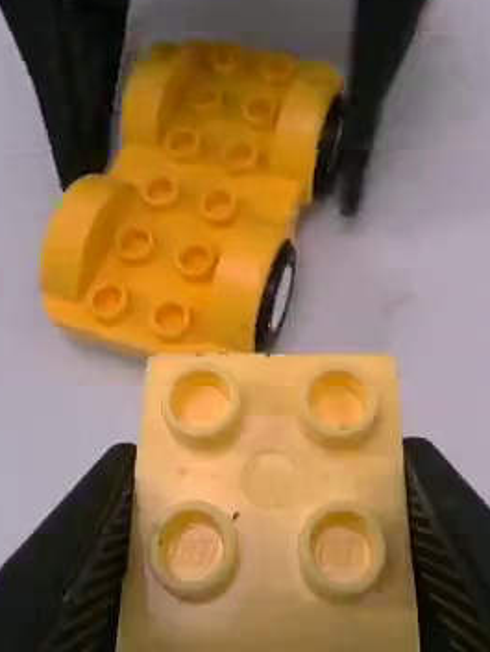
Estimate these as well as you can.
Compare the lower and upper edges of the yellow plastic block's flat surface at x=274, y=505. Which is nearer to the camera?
lower
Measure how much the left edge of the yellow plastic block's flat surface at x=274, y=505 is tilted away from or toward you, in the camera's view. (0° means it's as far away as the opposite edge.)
1° away
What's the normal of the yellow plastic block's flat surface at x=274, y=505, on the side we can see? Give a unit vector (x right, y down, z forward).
[-0.05, -0.38, -0.92]
